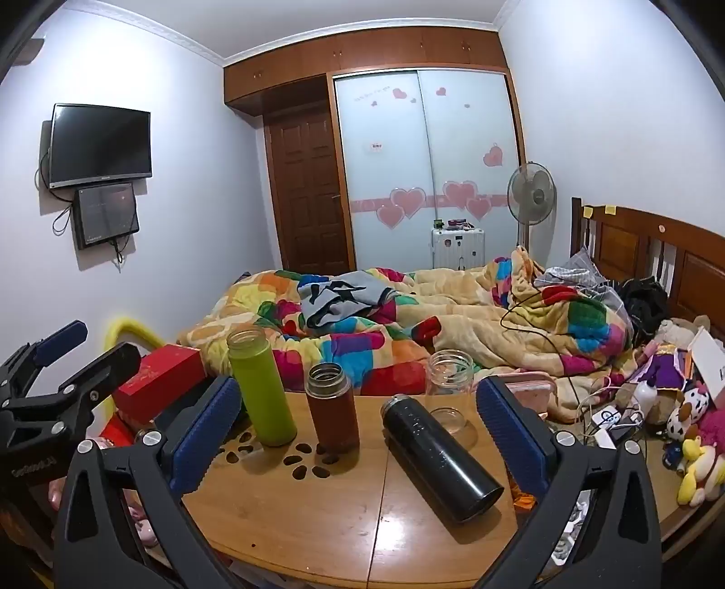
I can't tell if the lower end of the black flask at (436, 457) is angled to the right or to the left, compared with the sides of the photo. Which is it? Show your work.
Ends: lower (482, 513); upper (389, 399)
Result: Right.
